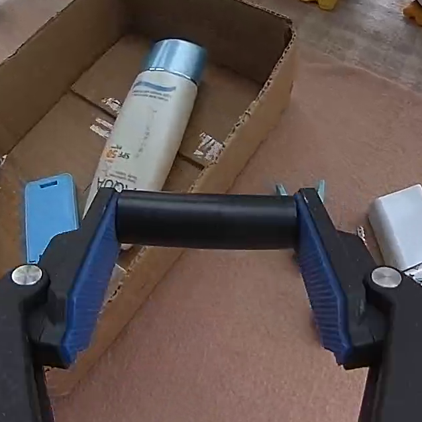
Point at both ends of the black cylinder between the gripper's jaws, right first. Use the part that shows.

(299, 227) and (116, 215)

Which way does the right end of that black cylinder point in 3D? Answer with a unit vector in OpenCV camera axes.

x=1.00, y=0.06, z=0.03

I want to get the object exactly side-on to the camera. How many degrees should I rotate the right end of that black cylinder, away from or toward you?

Turn it toward me by 1 degree.

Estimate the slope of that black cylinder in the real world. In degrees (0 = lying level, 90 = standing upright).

9 degrees.

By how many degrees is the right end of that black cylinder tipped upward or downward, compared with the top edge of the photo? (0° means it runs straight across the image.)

Down by 4 degrees.

